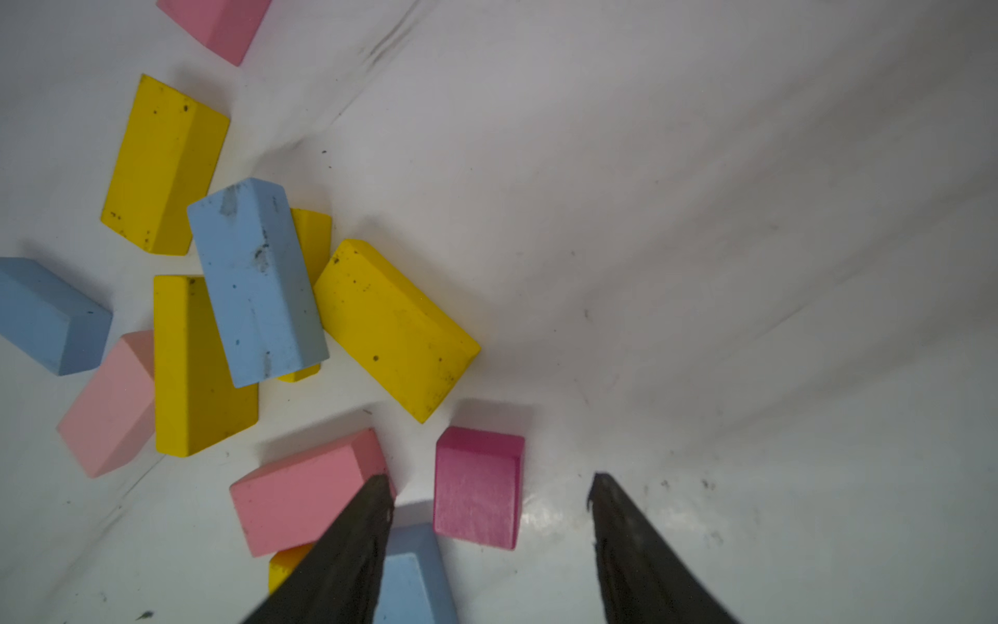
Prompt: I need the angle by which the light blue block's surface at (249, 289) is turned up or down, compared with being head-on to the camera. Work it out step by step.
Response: Normal (right, down, forward): x=-0.18, y=0.09, z=-0.98
Result: down by 3°

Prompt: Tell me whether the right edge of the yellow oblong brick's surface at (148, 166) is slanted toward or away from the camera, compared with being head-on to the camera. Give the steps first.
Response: Normal (right, down, forward): x=-0.15, y=0.10, z=-0.98
Result: toward

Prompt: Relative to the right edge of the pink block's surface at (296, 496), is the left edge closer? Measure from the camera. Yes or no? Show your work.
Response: Normal (right, down, forward): x=-0.15, y=0.13, z=-0.98
Result: no

